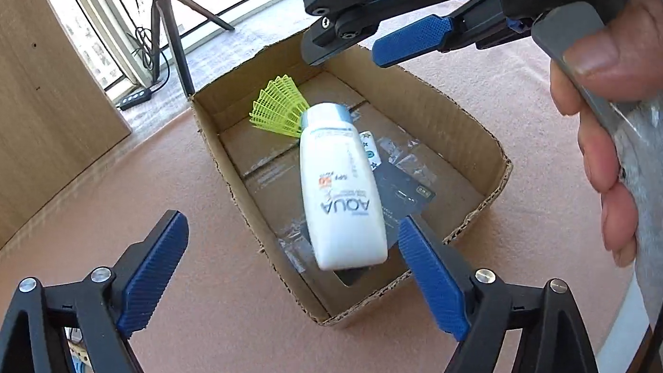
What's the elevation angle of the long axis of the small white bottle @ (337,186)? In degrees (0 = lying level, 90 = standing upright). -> 7 degrees
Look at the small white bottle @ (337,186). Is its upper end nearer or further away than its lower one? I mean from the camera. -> further away
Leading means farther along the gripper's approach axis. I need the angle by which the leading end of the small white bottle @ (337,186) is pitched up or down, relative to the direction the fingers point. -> 24 degrees up
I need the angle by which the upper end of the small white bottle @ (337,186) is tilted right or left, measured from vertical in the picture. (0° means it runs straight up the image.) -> 12 degrees left
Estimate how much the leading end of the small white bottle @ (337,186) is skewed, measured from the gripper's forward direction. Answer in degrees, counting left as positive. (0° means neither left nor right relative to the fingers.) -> 3
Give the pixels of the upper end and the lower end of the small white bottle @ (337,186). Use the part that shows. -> (319,103) and (353,269)
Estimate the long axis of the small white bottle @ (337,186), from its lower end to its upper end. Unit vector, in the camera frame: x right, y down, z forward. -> [-0.15, -0.76, 0.63]
